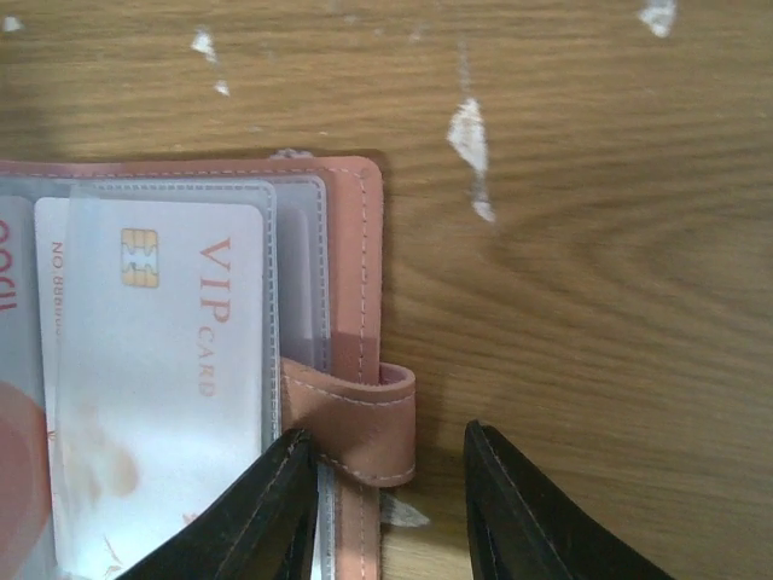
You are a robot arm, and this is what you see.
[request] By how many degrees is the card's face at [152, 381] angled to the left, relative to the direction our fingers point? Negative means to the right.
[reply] 14
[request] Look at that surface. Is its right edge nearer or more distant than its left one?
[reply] nearer
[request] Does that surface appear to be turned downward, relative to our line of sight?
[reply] yes
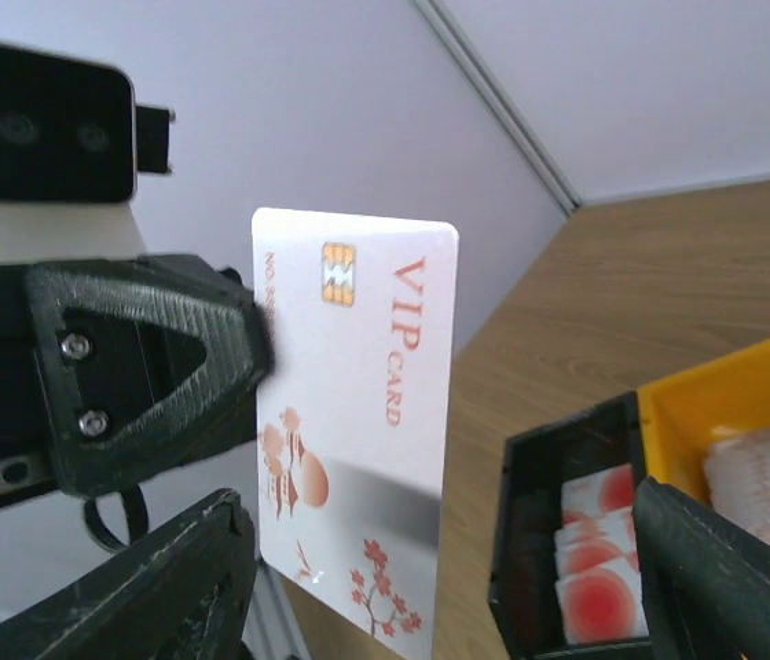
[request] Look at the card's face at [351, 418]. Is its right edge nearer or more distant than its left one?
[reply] nearer
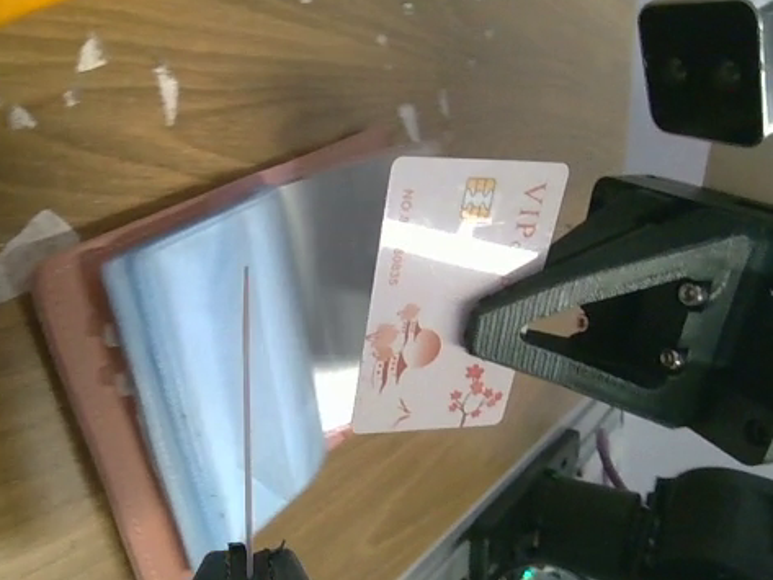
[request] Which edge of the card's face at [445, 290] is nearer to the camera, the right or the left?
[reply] left
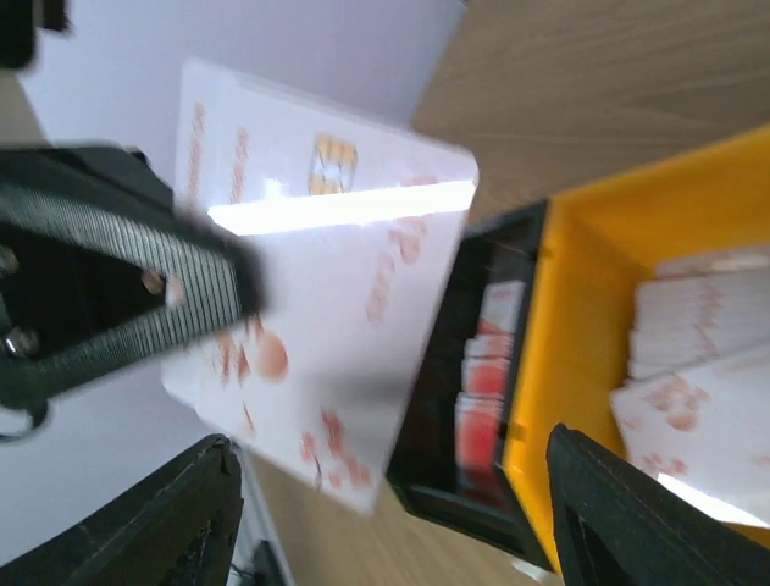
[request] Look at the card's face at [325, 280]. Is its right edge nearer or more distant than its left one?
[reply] nearer
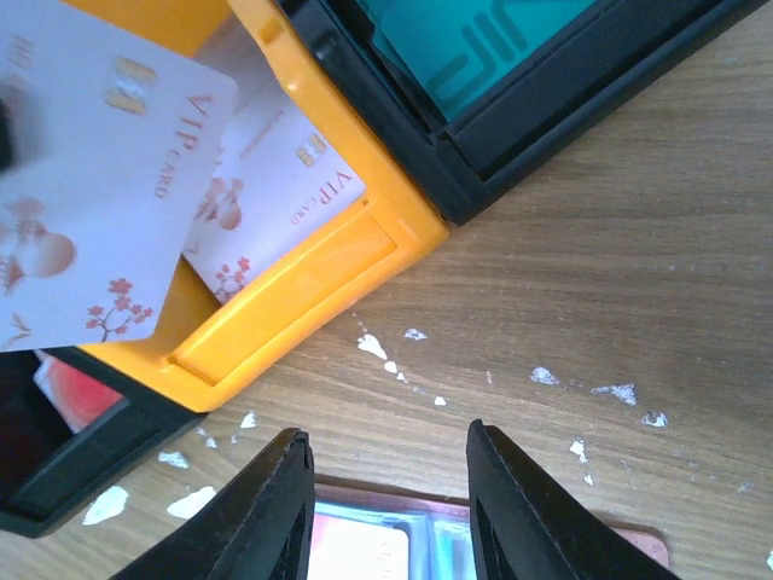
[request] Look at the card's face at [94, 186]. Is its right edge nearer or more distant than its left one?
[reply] more distant
